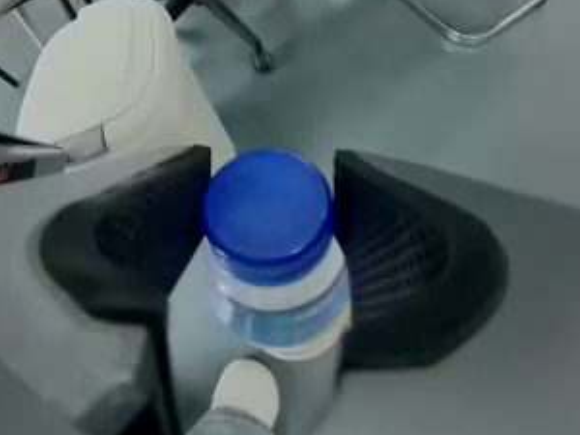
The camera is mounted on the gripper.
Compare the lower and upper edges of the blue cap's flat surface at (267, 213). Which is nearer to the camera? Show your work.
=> Normal (right, down, forward): (-0.06, -0.16, -0.99)
Result: Lower
